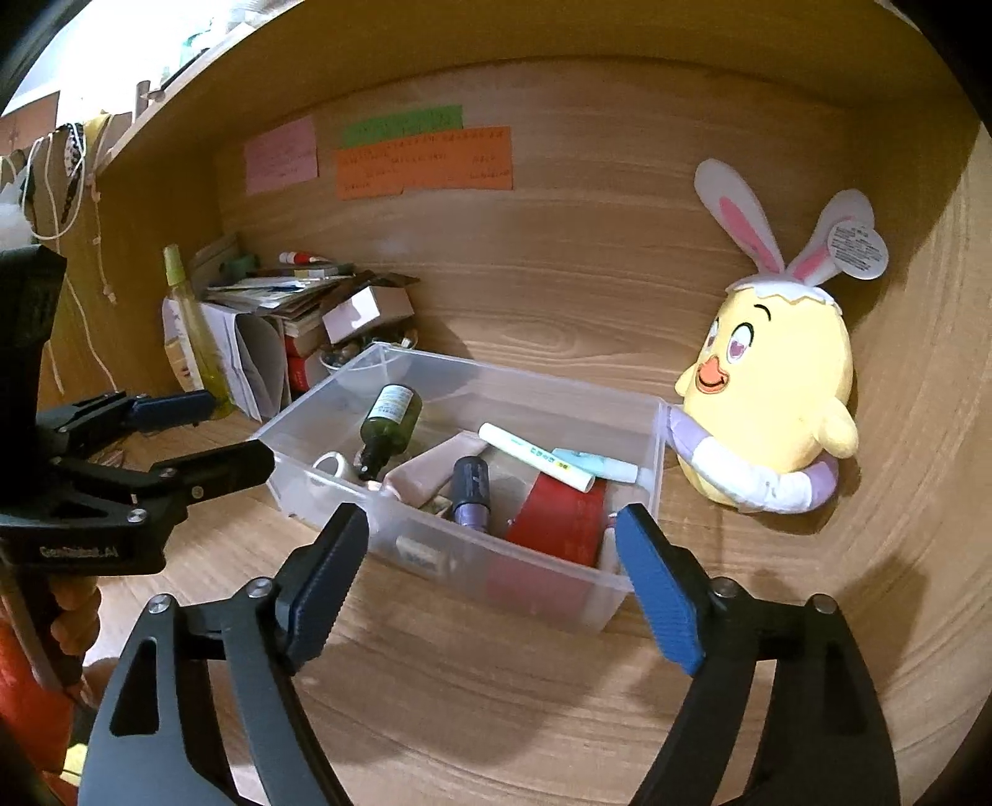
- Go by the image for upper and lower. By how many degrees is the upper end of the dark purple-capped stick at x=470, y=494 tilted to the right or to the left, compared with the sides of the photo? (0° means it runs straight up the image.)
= 0 degrees
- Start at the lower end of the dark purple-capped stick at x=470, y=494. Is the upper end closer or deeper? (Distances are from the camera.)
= deeper
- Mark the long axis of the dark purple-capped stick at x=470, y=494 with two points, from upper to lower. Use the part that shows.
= x=470, y=455 and x=471, y=532
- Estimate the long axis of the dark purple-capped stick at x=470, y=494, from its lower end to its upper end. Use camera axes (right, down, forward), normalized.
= (-0.05, -0.66, 0.75)
